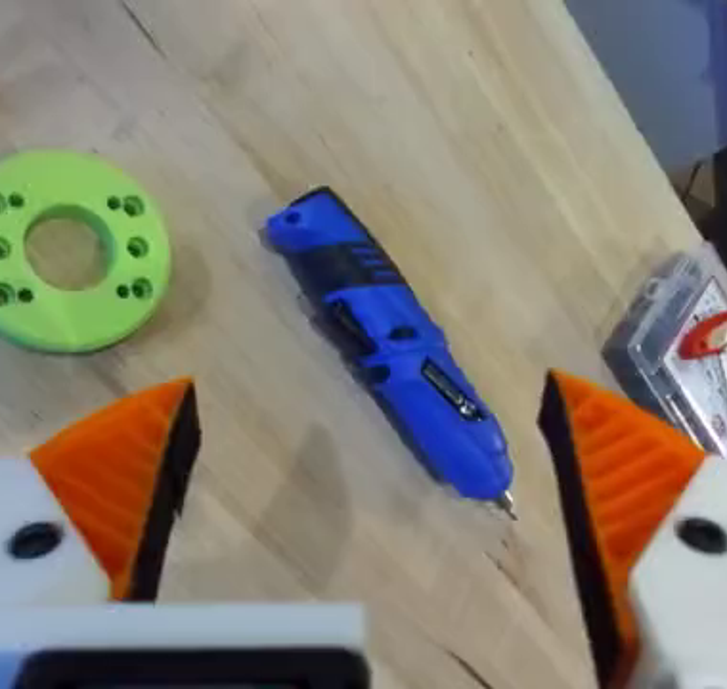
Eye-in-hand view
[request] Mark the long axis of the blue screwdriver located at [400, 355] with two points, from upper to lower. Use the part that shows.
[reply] [291, 200] and [513, 516]
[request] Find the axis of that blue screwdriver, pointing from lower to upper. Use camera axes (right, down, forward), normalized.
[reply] x=-0.57, y=-0.80, z=-0.21
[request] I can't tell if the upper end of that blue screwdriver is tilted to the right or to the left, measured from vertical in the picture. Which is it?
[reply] To the left.
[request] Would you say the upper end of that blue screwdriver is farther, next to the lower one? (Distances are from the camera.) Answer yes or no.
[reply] No.
